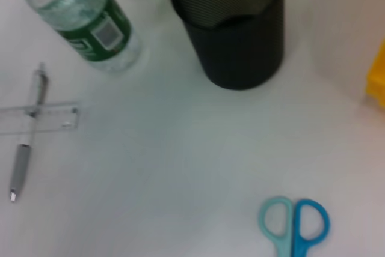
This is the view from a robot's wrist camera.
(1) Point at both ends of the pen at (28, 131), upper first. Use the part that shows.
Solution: (43, 64) and (13, 202)
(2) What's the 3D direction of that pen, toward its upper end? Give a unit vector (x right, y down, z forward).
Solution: (0.04, -0.94, 0.35)
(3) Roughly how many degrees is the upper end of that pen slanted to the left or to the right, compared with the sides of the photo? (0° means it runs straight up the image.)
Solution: Right by 12°
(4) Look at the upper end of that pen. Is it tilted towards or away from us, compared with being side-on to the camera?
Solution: Away
